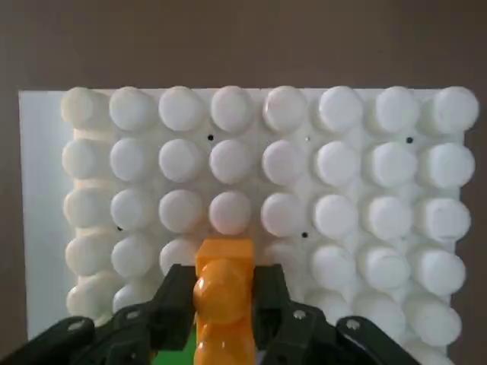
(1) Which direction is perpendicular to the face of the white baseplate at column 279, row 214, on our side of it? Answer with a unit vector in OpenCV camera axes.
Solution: (-0.10, 0.07, -0.99)
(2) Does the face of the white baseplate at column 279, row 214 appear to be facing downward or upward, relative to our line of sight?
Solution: Downward
